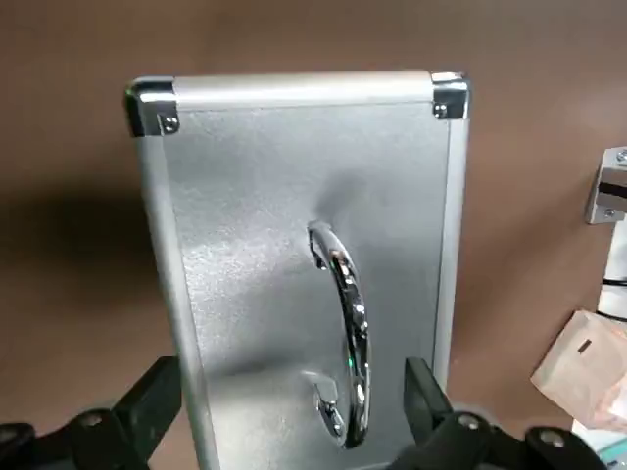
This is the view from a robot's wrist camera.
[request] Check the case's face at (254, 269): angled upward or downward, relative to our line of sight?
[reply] downward
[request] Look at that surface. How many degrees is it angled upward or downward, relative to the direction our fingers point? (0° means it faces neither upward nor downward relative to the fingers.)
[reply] 11° downward
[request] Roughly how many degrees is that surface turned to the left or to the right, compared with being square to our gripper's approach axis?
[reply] 11° to the right
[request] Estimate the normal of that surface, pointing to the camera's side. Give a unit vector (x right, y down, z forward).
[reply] x=0.16, y=0.29, z=-0.94
